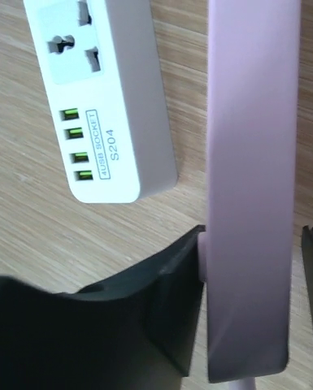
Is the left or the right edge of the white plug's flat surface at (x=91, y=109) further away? left
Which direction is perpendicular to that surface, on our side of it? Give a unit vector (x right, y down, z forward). (-0.61, 0.26, -0.75)
